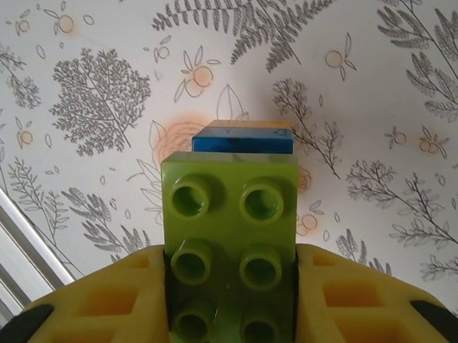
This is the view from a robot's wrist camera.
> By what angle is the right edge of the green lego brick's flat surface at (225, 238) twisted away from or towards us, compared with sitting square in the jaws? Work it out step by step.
Normal (right, down, forward): x=-0.07, y=0.25, z=-0.96
Line between the fingertips: x=1.00, y=-0.02, z=0.01
Result: 5° towards us
